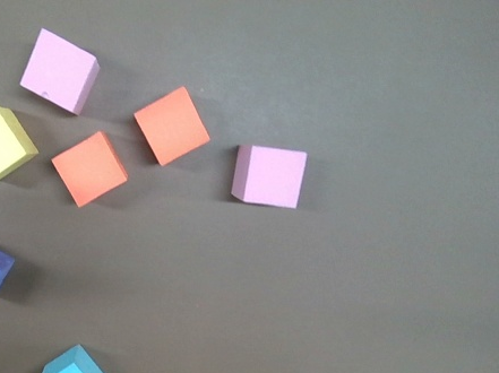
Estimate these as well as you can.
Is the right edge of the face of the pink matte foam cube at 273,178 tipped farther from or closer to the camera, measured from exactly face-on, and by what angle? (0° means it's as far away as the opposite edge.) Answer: 13° farther
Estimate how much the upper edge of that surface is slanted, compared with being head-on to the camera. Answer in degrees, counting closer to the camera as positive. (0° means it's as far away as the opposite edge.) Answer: 4
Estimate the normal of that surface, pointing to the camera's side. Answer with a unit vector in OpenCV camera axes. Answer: (0.18, 0.08, -0.98)
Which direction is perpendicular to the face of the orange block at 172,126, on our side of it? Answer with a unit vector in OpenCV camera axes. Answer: (0.23, 0.10, -0.97)
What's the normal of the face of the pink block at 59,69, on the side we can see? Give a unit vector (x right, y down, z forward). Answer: (0.23, 0.10, -0.97)
